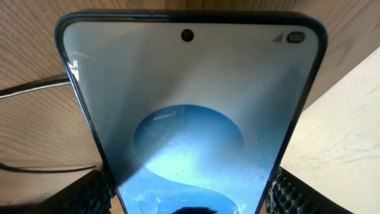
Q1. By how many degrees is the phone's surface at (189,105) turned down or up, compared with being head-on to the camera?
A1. down by 30 deg

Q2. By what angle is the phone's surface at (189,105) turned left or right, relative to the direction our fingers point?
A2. left by 3 deg

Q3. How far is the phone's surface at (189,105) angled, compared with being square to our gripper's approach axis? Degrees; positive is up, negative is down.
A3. -4

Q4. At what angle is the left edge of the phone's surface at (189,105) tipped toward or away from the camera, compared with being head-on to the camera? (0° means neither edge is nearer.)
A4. away by 4 deg

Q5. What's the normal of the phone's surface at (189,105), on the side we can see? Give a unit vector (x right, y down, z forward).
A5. [-0.06, 0.50, -0.86]

